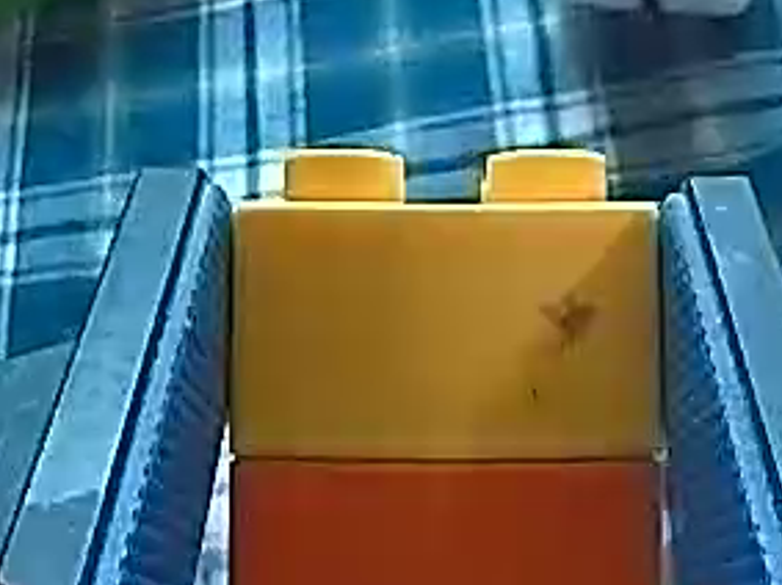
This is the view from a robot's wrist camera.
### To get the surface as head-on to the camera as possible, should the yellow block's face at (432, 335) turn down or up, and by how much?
Turn it up by 10°

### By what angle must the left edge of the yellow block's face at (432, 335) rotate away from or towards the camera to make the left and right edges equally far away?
Turn it away from the camera by 2°

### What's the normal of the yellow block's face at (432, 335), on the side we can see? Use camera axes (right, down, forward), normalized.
(0.01, 0.15, -0.99)

